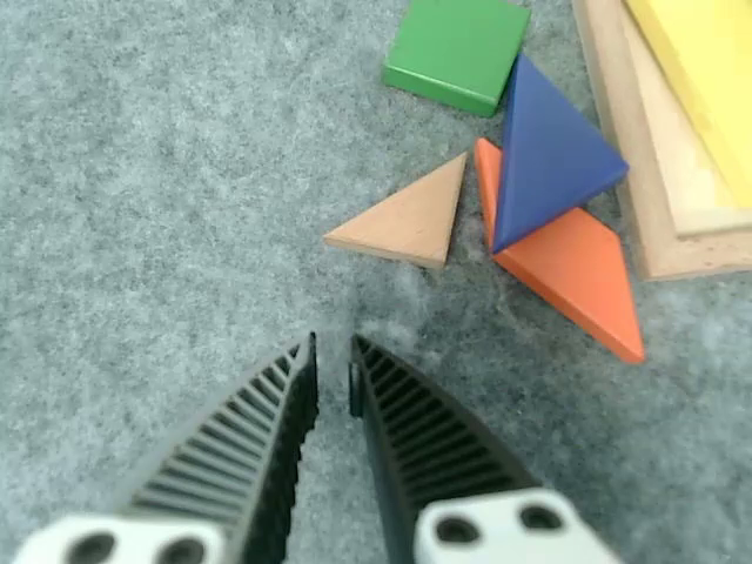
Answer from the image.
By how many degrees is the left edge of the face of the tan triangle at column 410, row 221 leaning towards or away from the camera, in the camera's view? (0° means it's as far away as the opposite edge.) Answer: 1° away
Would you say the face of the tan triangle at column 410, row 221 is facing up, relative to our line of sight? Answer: Yes
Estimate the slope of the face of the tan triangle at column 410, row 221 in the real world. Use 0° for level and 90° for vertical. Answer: 5°
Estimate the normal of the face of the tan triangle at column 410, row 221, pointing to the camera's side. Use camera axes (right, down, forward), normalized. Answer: x=-0.08, y=-0.30, z=-0.95
